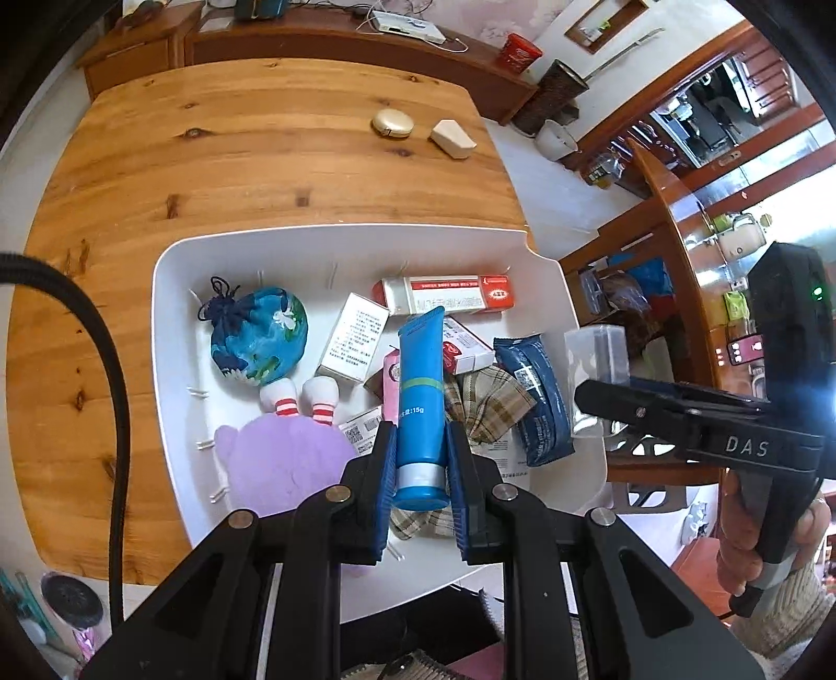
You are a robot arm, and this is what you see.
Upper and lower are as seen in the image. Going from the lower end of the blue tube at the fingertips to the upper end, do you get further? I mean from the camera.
Yes.

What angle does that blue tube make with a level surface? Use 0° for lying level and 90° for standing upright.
24°.

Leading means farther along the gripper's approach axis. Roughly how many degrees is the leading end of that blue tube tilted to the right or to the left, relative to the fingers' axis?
Right by 2°.

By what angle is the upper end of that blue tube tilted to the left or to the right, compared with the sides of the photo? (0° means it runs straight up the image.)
Right by 1°.

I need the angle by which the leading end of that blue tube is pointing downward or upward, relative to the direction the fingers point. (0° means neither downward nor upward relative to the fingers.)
Up by 35°.

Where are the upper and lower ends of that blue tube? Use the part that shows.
(423, 307) and (420, 511)

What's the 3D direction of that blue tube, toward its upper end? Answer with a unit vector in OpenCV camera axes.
(0.02, -0.74, 0.67)

